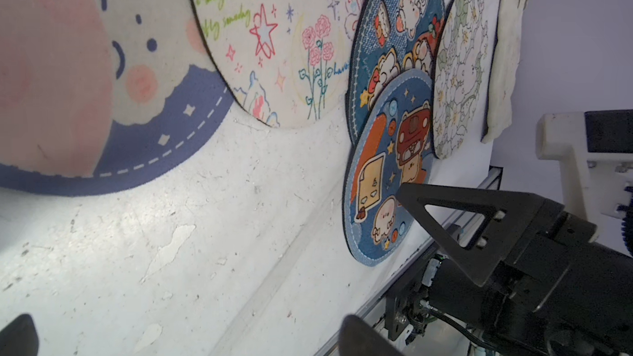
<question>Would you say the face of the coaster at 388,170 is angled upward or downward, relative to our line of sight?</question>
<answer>down</answer>
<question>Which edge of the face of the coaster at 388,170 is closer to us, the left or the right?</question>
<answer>left</answer>
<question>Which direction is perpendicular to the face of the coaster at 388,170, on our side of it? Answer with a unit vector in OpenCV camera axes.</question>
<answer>(0.81, 0.23, -0.53)</answer>
